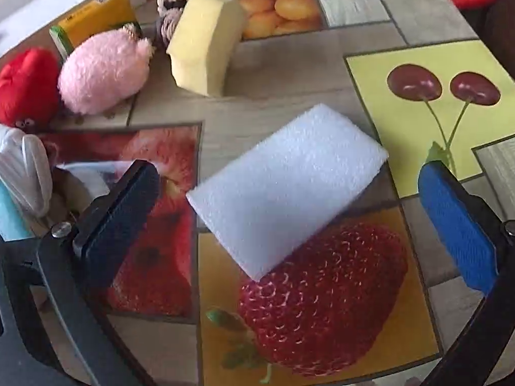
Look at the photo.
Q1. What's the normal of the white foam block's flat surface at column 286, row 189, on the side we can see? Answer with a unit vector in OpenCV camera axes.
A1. (-0.11, -0.40, -0.91)

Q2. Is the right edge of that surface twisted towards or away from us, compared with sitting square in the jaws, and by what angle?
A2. 2° towards us

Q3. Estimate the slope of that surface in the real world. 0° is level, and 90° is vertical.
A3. 2°

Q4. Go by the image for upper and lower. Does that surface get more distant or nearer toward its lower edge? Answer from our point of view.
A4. nearer

